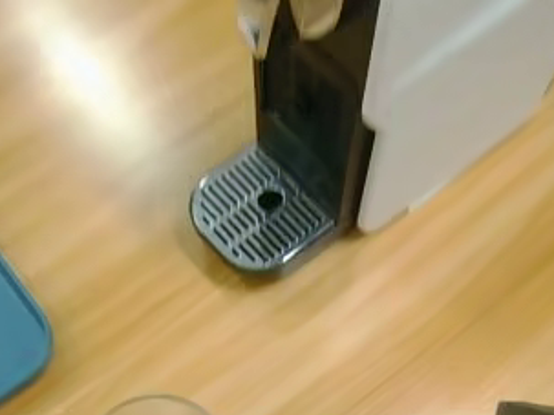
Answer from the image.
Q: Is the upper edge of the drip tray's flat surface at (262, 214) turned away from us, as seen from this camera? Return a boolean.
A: True
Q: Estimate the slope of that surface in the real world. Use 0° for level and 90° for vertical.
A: 1 degree
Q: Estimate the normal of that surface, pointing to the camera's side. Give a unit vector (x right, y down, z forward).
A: [0.02, -0.60, -0.80]
